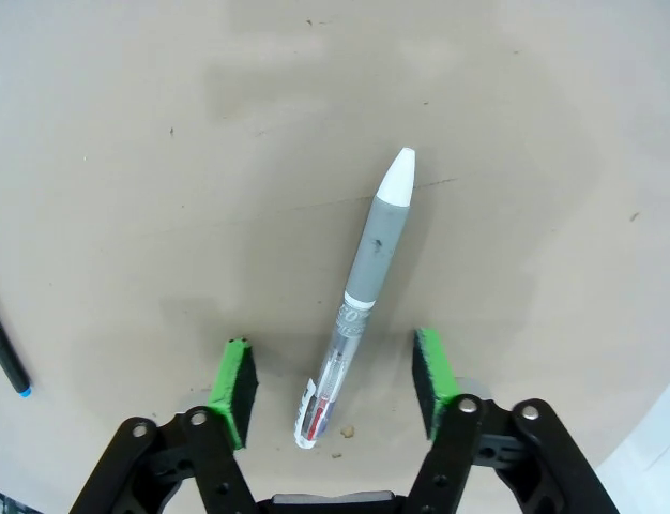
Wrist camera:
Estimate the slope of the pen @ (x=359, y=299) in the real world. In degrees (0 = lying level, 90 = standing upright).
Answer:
1 degree.
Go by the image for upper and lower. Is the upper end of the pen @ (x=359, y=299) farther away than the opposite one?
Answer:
No.
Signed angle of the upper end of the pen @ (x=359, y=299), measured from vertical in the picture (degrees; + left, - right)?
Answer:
-20
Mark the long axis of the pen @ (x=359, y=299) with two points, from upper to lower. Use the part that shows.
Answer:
(x=411, y=149) and (x=302, y=447)
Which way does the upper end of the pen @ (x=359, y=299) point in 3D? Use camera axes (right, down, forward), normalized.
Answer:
[0.26, -0.85, -0.47]
